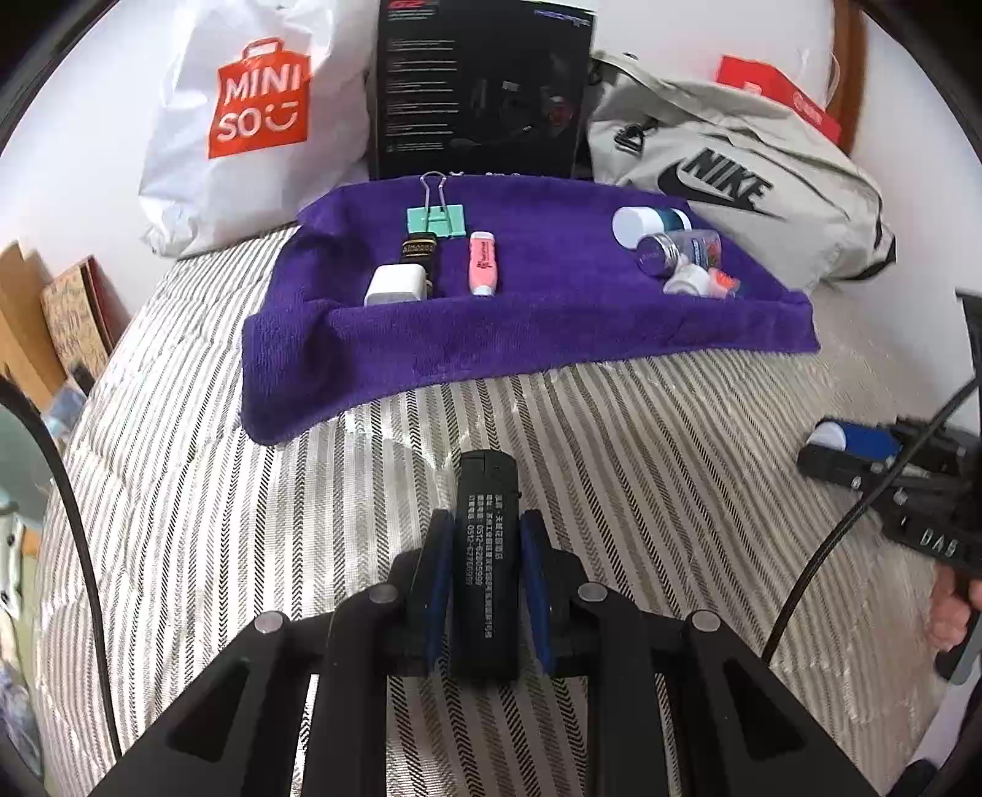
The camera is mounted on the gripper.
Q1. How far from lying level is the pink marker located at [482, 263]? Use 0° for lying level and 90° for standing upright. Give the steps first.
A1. Ends: lower [482, 295]; upper [482, 231]
Axis, upper to lower (right, down, forward): [0.02, 0.76, -0.65]
Up: [0.07, -0.66, -0.74]
Result: 1 degree.

